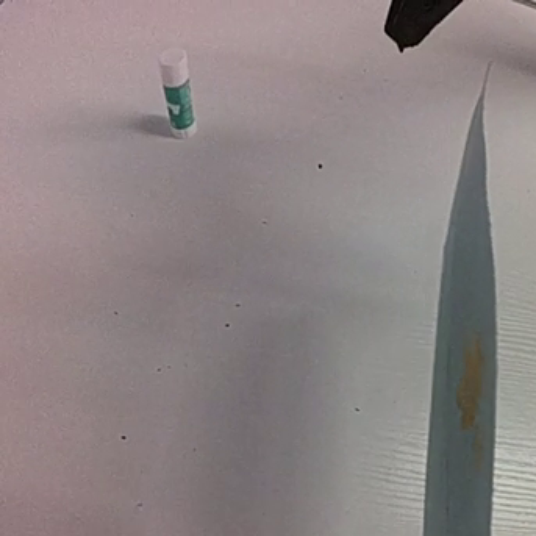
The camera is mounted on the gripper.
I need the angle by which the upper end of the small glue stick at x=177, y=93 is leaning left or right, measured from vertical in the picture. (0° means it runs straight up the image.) 9 deg left
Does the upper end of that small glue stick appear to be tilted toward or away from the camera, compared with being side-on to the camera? toward
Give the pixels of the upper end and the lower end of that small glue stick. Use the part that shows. x=171, y=48 and x=185, y=138
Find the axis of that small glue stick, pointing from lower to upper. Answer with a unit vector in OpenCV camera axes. [-0.04, -0.45, -0.89]
